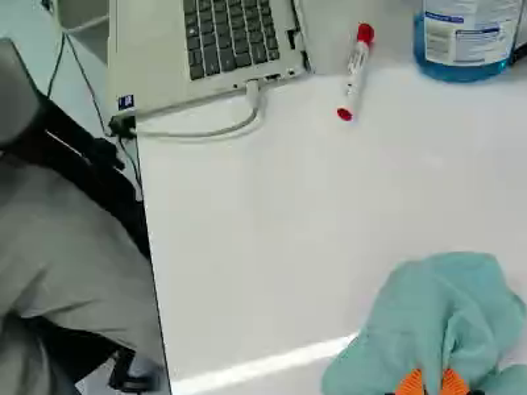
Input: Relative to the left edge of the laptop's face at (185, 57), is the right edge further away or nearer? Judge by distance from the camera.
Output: Nearer.
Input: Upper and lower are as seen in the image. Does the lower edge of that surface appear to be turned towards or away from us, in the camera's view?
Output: Towards us.
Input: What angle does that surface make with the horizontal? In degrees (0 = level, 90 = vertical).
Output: 5°.
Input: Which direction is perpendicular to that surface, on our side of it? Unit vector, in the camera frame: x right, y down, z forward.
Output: (-0.35, -0.48, -0.81)
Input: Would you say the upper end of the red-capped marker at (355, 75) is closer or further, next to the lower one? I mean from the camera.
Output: Further.
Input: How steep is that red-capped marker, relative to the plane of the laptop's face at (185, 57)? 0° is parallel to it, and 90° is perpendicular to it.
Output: 1°.
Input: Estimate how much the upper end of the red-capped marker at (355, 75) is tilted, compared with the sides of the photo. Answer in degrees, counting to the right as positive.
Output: 13
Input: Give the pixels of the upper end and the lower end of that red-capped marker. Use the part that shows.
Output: (367, 24) and (345, 120)
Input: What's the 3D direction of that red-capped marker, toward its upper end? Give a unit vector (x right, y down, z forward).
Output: (0.28, -0.87, 0.41)
